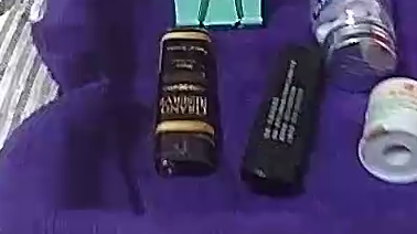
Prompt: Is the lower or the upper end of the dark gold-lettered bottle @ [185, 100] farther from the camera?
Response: upper

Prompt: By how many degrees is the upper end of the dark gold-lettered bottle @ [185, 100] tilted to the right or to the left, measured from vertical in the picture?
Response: 2° right

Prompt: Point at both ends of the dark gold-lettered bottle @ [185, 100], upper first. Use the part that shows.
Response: [188, 26] and [184, 175]

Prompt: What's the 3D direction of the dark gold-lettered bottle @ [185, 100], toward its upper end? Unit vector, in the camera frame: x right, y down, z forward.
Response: x=-0.01, y=-0.74, z=0.68

